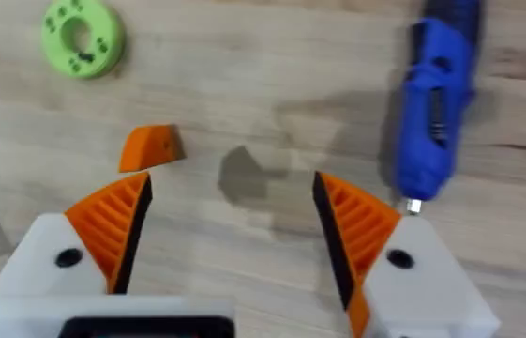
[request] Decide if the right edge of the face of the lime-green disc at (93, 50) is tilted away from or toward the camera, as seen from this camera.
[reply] Toward the camera.
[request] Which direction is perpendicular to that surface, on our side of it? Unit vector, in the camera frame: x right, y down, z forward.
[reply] [-0.10, 0.11, -0.99]
